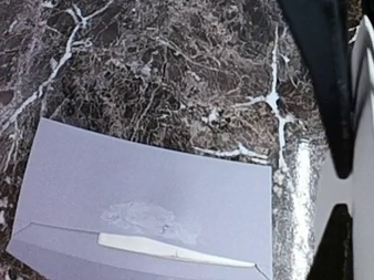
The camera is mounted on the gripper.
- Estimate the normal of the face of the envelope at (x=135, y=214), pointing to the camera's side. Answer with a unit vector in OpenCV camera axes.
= (0.10, -0.37, -0.92)
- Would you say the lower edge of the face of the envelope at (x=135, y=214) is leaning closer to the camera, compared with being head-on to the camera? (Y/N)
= Y
